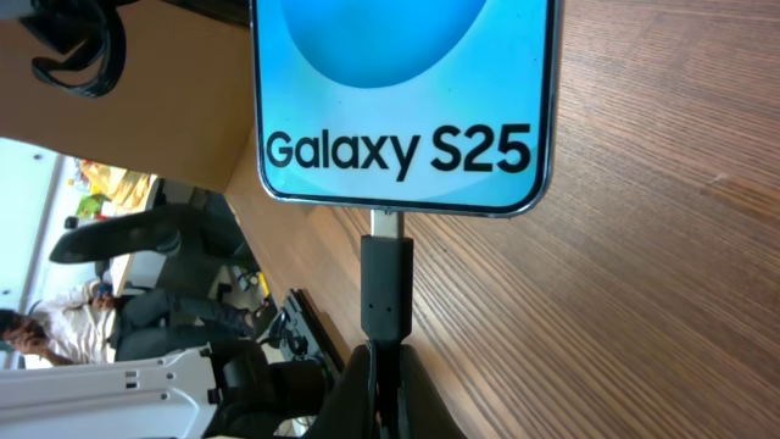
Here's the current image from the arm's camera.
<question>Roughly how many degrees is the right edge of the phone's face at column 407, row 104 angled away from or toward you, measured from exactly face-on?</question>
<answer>toward by 22 degrees</answer>
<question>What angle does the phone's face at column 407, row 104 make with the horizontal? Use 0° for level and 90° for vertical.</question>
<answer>28 degrees</answer>
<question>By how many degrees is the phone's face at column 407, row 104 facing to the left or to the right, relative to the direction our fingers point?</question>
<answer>left by 25 degrees</answer>
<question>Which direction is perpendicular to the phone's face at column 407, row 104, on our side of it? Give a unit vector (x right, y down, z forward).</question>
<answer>[-0.41, 0.13, -0.90]</answer>
